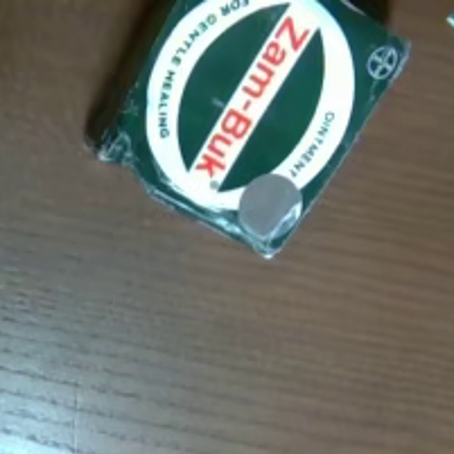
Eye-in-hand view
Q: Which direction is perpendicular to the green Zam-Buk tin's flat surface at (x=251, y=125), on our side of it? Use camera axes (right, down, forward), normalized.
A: (0.21, 0.25, -0.94)
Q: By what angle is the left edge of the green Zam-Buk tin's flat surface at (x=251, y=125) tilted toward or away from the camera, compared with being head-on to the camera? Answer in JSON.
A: {"direction": "toward", "degrees": 14}
